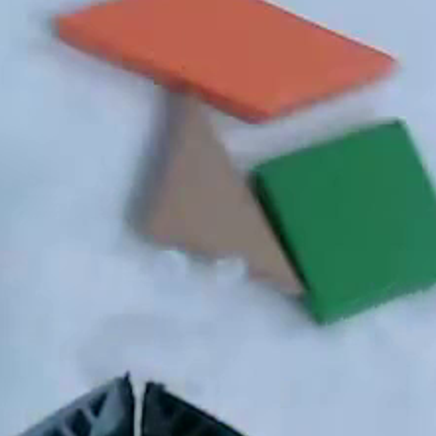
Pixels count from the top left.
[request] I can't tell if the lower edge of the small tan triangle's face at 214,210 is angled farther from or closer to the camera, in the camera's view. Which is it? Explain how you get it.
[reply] Normal (right, down, forward): x=0.16, y=-0.29, z=-0.94
Result: closer
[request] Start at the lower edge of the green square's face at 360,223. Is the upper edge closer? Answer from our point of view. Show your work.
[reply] Normal (right, down, forward): x=0.17, y=-0.30, z=-0.94
Result: no
